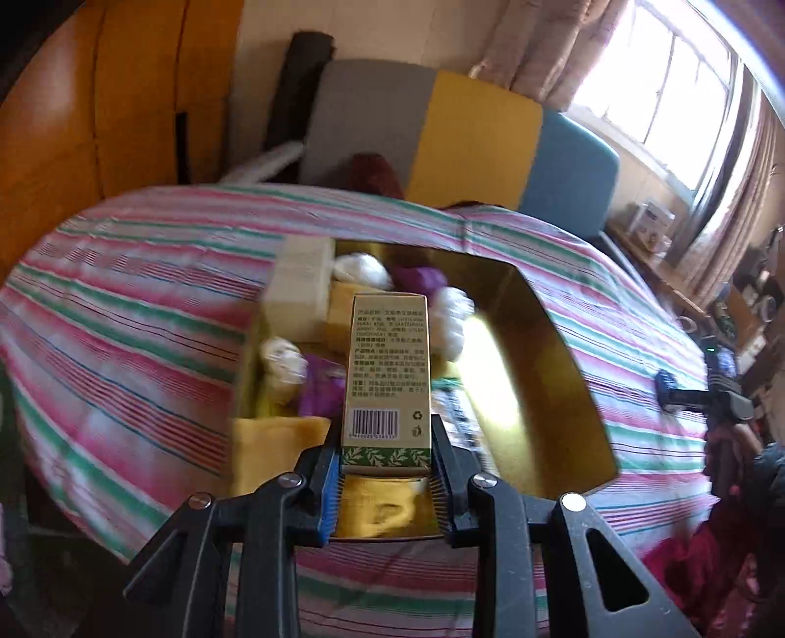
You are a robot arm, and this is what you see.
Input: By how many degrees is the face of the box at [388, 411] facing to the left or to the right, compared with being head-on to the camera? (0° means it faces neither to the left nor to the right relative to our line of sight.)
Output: right by 2°
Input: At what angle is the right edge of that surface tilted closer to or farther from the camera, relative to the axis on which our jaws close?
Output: farther by 1°
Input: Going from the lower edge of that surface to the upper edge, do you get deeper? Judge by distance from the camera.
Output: yes
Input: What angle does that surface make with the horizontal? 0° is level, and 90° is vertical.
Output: 13°
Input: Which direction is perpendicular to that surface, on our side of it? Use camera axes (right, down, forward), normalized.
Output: x=0.05, y=-0.59, z=-0.81
